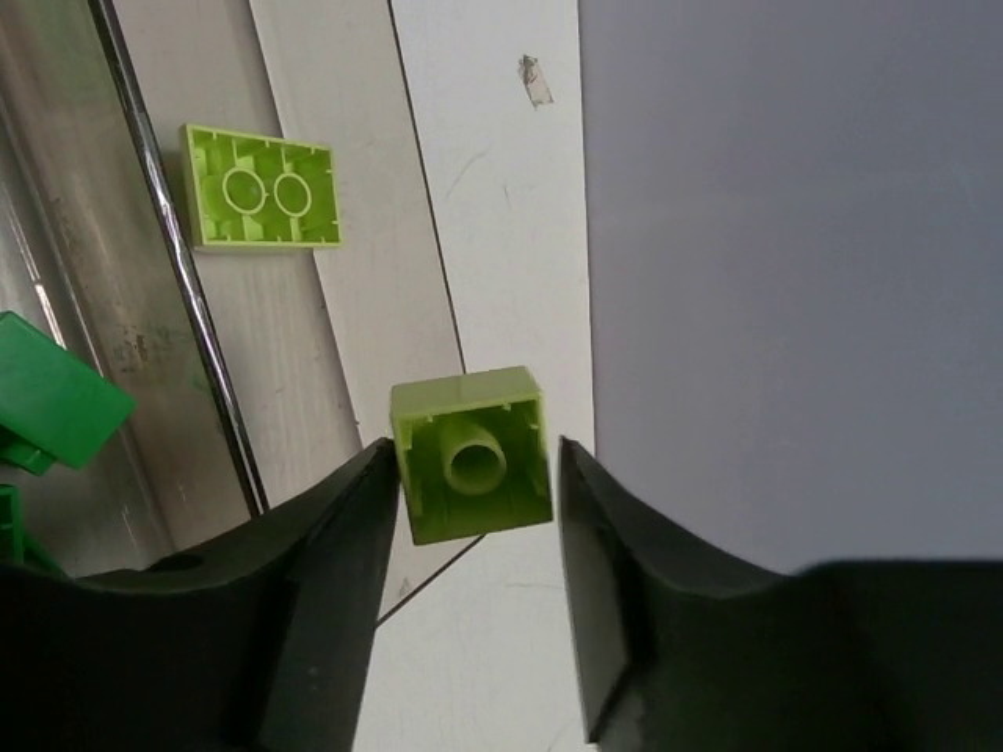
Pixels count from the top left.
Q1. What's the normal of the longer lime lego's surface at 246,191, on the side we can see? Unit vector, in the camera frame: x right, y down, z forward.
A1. (0.78, 0.07, -0.63)

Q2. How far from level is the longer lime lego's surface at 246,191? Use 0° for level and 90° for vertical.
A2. 3 degrees

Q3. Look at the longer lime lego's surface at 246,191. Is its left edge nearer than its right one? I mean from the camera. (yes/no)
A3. Yes

